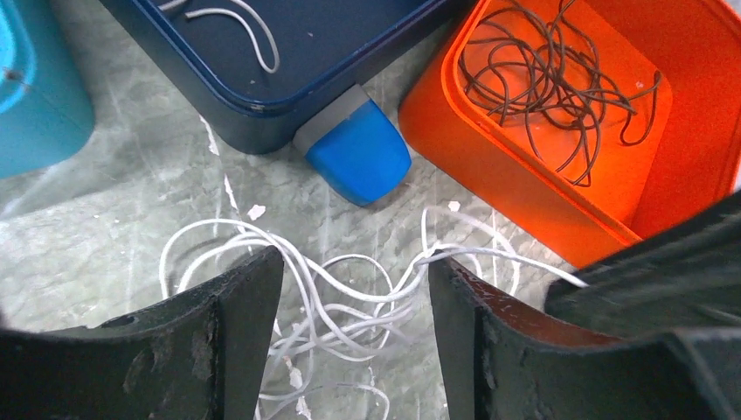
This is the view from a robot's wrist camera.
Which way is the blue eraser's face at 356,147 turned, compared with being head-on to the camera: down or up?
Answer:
Up
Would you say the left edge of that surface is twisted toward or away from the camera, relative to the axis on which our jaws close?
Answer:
Toward
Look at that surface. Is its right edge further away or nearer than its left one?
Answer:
Further away
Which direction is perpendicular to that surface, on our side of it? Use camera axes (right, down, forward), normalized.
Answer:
x=0.33, y=-0.09, z=-0.94
